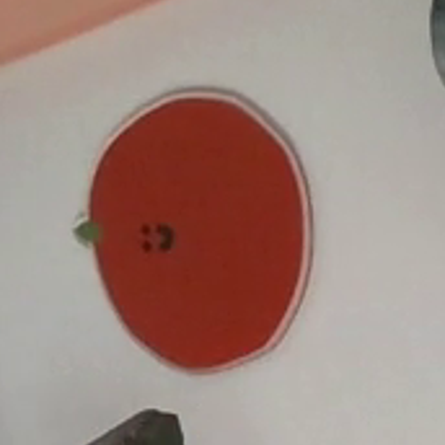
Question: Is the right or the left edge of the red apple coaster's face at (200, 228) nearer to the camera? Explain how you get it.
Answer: Normal (right, down, forward): (-0.50, -0.02, -0.86)
Result: right

